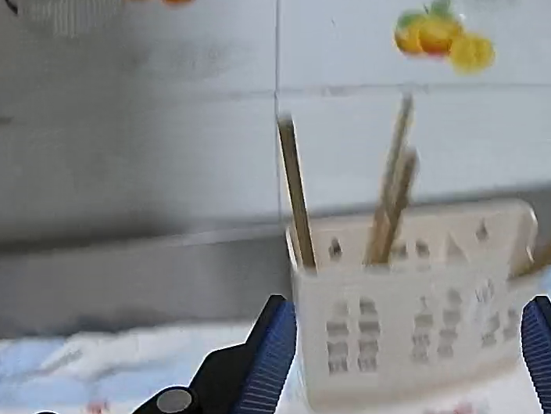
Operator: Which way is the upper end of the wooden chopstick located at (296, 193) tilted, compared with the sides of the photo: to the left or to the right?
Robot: Left.
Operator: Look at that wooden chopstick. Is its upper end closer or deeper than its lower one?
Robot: Closer.
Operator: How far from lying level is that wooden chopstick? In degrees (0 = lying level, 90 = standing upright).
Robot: 76 deg.
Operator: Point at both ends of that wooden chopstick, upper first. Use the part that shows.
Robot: (284, 117) and (310, 269)
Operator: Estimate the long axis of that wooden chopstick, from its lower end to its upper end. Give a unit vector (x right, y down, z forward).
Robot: x=-0.16, y=-0.76, z=-0.63
